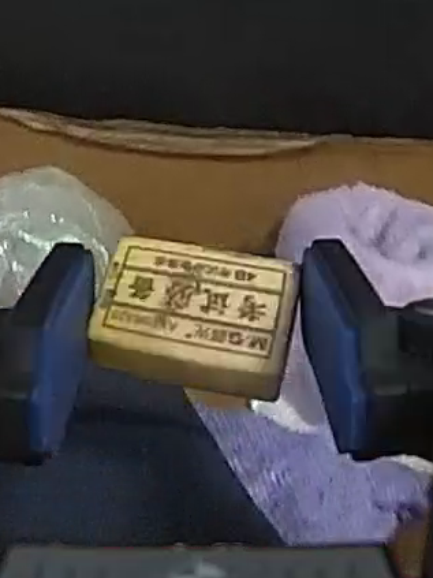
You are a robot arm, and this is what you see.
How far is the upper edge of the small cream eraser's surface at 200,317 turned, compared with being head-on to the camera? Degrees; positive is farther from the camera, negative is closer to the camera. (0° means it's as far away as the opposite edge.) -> 35
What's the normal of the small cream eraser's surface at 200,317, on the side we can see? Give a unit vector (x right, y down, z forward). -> (0.02, -0.60, -0.80)
